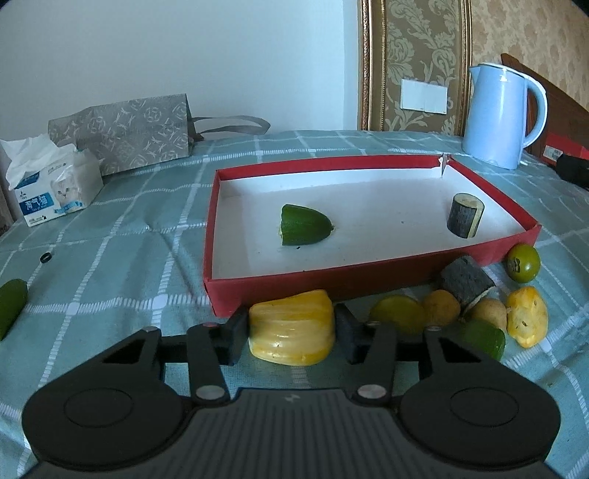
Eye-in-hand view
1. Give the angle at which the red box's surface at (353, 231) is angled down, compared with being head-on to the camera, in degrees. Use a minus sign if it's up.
-56
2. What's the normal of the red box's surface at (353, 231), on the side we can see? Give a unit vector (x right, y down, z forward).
(-0.01, -0.81, -0.58)
